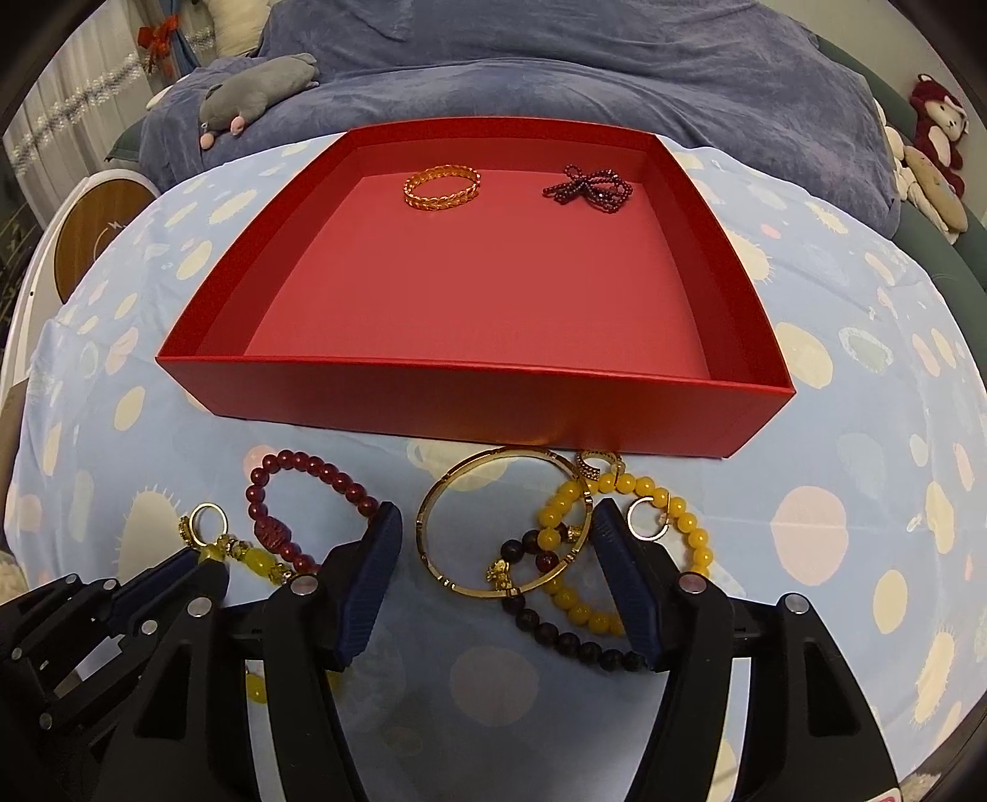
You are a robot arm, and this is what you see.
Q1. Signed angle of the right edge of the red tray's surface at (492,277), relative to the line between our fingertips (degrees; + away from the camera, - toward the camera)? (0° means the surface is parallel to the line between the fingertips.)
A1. -2

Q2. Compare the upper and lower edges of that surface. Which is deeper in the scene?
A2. the upper edge

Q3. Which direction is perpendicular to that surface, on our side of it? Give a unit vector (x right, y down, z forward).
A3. x=-0.03, y=-0.51, z=-0.86

